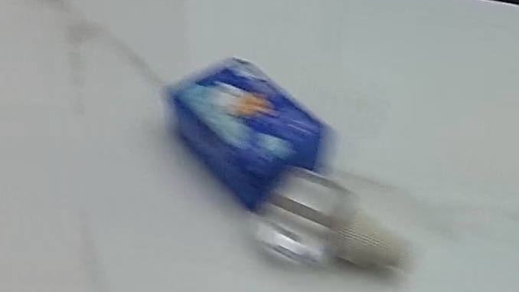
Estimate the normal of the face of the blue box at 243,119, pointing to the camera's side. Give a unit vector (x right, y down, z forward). x=0.01, y=-0.70, z=-0.71
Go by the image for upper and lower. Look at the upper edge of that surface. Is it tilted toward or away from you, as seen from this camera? away
